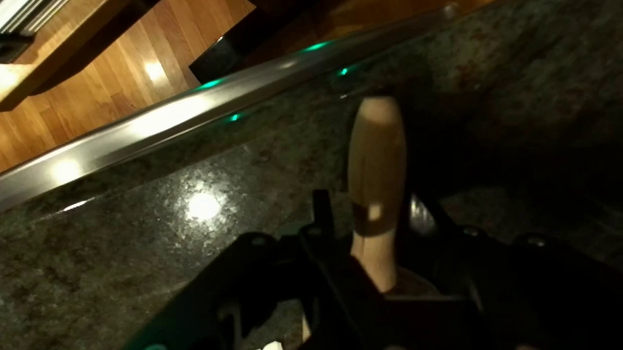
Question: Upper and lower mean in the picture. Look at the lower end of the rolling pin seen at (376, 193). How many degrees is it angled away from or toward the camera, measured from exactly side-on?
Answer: 13° away from the camera

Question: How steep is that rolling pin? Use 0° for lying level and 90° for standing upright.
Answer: 5°

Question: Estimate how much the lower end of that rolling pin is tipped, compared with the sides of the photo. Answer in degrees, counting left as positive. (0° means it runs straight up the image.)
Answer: 2

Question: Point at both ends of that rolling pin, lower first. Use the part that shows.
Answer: (372, 291) and (380, 96)

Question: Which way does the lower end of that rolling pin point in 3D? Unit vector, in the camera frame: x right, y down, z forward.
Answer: [-0.01, 0.99, 0.17]

